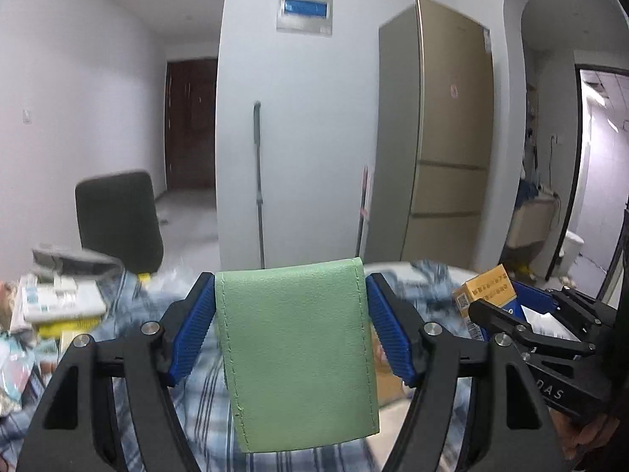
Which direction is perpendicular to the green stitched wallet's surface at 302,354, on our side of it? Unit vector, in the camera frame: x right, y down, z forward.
[0.07, -0.34, -0.94]
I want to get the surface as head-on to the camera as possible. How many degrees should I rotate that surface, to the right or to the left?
turn it 2° to the left
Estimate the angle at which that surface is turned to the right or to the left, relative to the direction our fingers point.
2° to the left
